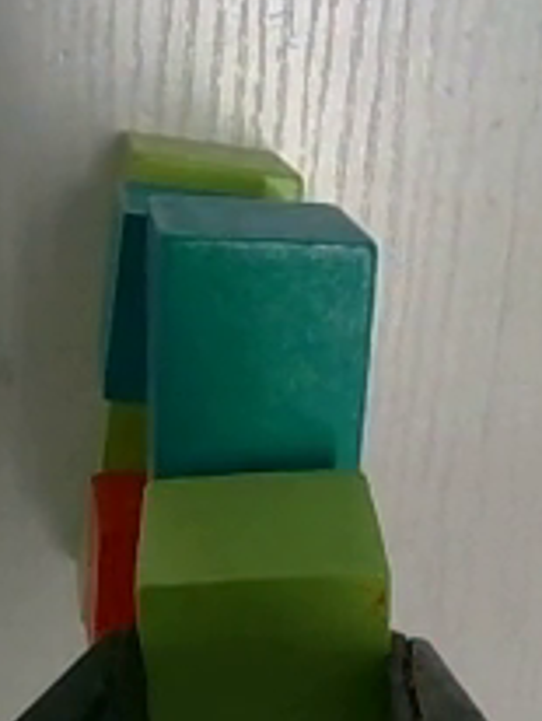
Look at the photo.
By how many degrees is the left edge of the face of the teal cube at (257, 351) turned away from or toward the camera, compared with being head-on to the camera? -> 7° toward
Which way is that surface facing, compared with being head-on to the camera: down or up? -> down
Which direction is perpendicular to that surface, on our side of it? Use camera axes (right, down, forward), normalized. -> x=0.13, y=0.26, z=-0.96
